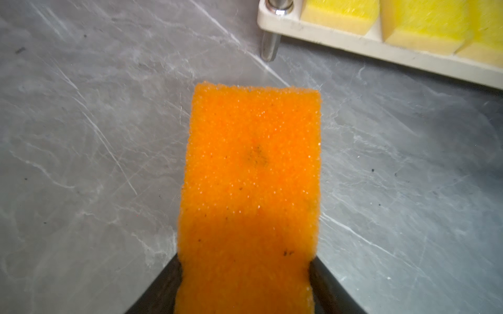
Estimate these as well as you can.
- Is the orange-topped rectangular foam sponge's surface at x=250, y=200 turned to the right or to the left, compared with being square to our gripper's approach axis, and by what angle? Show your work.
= Normal (right, down, forward): (0.05, -0.19, -0.98)
Fingers: (-0.04, -0.46, 0.89)
Result: 0°.
